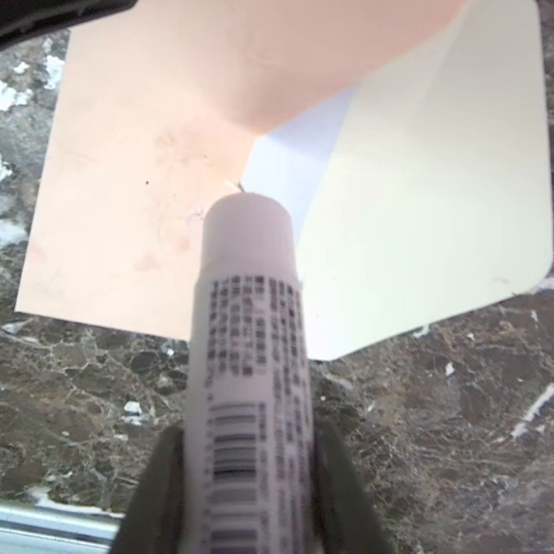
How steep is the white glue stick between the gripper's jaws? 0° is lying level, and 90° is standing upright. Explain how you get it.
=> Ends: lower (251, 553); upper (243, 194)
Axis, upper to lower (right, down, forward): (0.06, 0.86, -0.51)
Up: (0.15, 0.68, -0.72)
Result: 73°
